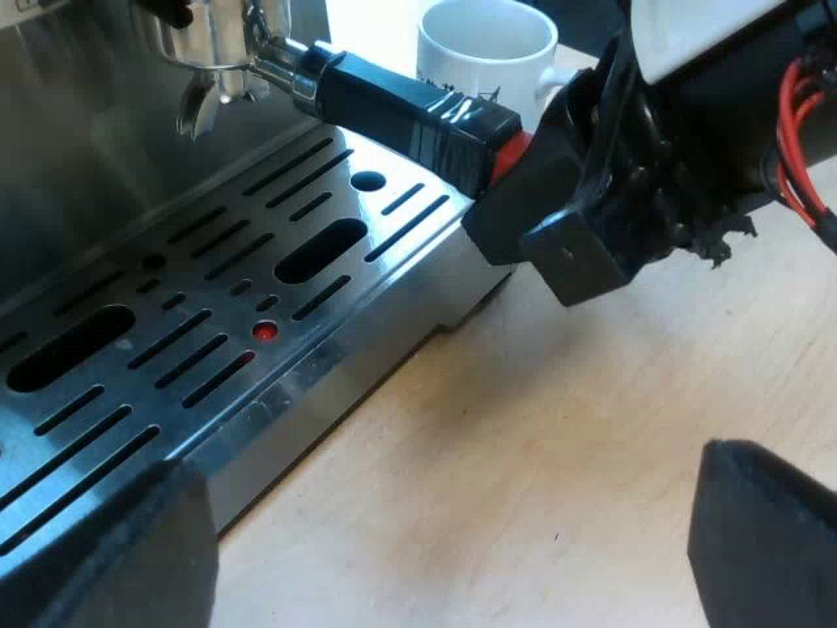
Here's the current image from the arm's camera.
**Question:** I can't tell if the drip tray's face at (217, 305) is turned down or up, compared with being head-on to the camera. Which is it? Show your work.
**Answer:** Normal (right, down, forward): (0.05, -0.70, -0.71)
Result: Up

